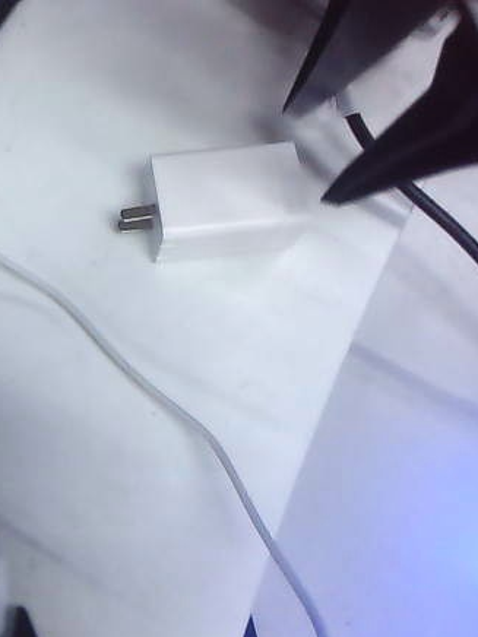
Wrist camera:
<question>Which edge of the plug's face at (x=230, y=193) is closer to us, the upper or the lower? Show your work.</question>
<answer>Normal (right, down, forward): (0.23, -0.33, -0.91)
Result: The lower edge</answer>
